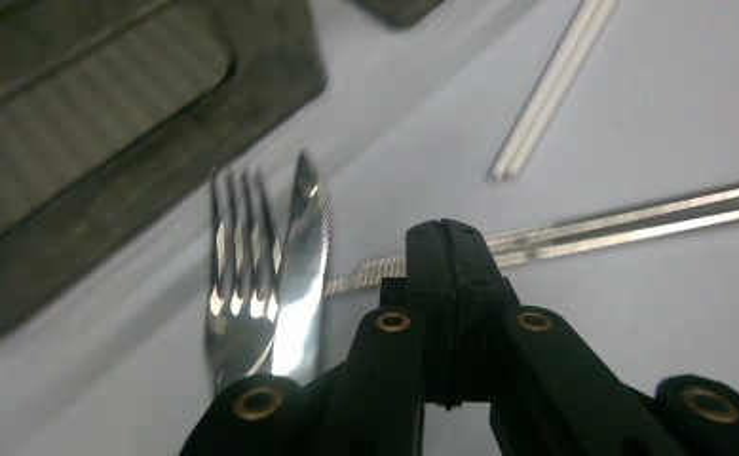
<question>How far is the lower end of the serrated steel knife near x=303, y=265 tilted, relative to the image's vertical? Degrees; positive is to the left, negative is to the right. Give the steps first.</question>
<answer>Ends: lower x=292, y=382; upper x=314, y=153
Result: 6</answer>
